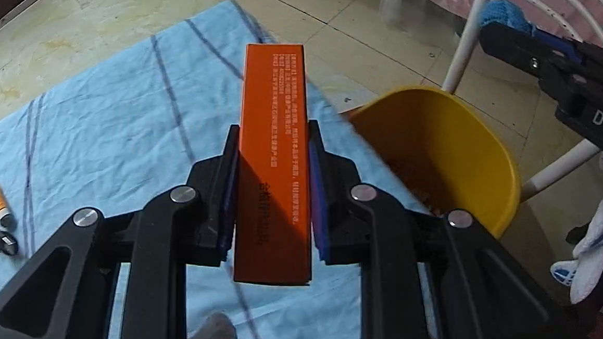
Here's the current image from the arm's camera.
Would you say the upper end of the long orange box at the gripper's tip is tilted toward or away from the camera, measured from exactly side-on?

Away from the camera

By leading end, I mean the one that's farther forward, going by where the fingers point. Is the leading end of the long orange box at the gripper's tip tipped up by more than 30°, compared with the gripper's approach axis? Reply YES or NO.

YES

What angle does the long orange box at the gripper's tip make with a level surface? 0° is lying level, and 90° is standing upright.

8°

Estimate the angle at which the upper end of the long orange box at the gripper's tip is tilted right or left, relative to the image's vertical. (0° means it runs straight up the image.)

0°

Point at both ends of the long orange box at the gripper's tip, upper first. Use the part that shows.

(x=273, y=44) and (x=273, y=285)

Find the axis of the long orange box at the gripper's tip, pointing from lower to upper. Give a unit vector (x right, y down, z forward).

[-0.04, -0.97, 0.26]

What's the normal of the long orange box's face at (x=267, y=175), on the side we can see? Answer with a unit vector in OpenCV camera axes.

[0.05, -0.26, -0.96]

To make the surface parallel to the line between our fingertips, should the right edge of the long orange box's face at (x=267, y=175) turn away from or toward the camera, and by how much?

Turn it 2° away from the camera

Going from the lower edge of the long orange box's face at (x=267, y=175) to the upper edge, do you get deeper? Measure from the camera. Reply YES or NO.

YES

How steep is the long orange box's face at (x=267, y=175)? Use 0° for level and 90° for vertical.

9°

